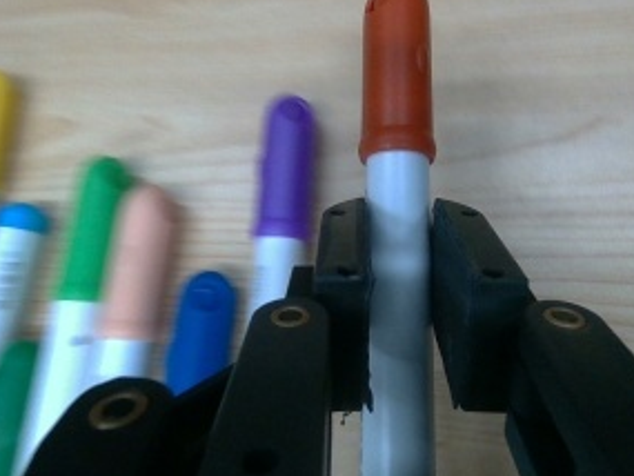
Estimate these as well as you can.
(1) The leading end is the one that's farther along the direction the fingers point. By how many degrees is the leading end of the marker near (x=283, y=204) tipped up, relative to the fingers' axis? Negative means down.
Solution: 59
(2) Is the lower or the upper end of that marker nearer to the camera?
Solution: Lower
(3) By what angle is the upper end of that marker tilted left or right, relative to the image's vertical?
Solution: 8 deg right
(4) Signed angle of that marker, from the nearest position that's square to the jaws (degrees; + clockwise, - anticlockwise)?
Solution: 6
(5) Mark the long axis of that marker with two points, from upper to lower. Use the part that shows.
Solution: (x=298, y=96) and (x=268, y=311)
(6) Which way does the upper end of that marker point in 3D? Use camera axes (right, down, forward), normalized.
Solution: [0.11, -0.98, 0.19]
